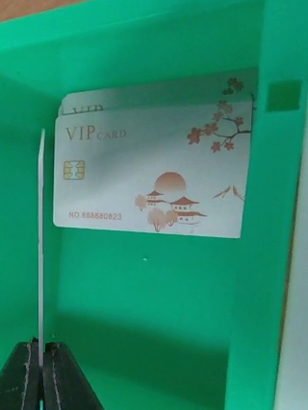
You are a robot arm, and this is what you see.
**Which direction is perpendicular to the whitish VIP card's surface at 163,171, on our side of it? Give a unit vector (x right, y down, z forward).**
[-0.32, 0.00, -0.95]

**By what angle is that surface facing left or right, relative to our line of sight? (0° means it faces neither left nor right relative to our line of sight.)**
17 degrees left.

